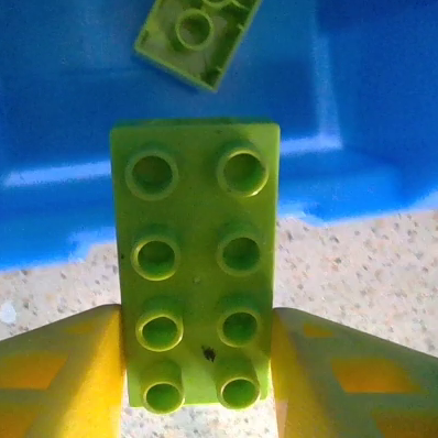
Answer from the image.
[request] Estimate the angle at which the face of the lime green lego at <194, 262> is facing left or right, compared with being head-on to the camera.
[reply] Right by 3 degrees.
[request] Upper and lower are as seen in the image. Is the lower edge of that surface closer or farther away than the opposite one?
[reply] Farther away.
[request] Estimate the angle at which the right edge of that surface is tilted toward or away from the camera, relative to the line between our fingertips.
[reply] Away from the camera by 3 degrees.
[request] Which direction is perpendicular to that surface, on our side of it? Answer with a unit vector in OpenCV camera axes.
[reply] (0.10, 0.33, -0.94)
